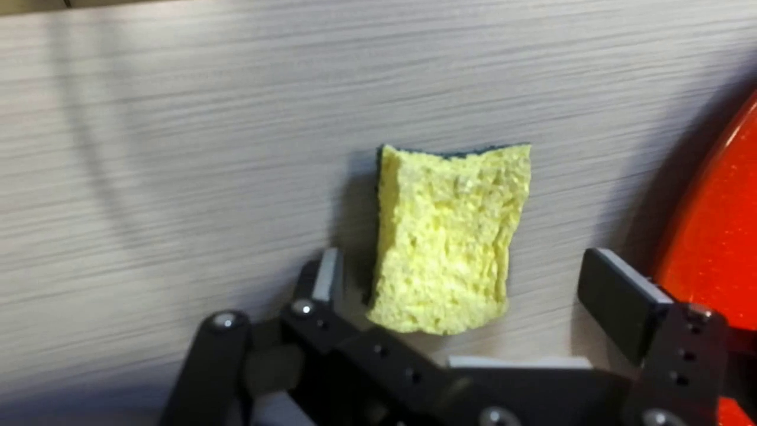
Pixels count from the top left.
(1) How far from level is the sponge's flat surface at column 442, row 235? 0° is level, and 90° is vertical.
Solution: 9°.
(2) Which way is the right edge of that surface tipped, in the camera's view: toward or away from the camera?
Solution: Away.
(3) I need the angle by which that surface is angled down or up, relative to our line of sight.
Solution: 15° down.
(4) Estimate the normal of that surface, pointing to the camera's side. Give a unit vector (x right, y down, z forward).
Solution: x=0.24, y=0.20, z=-0.95
